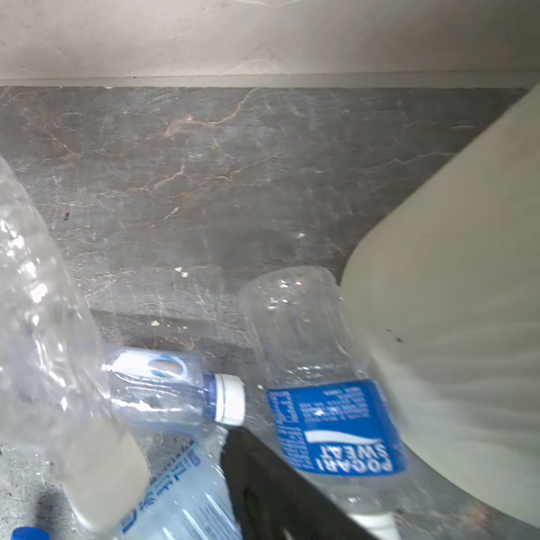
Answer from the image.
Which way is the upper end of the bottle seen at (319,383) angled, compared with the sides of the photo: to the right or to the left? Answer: Left.
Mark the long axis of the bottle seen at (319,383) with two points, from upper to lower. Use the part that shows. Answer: (278,270) and (374,538)
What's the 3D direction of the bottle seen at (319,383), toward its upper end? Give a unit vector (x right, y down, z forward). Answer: x=-0.28, y=-0.92, z=0.26
